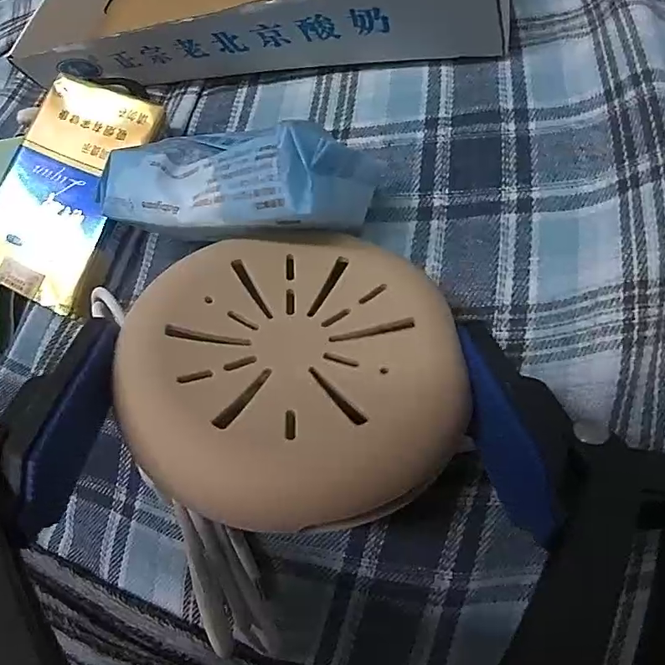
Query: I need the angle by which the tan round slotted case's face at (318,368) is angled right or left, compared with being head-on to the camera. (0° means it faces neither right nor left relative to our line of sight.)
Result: 0°
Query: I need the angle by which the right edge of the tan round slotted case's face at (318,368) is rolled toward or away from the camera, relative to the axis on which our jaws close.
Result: Toward by 4°
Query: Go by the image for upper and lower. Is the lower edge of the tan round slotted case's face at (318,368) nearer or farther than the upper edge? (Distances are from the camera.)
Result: Nearer
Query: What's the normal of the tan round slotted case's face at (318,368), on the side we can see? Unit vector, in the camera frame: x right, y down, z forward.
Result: (0.01, -0.59, -0.81)
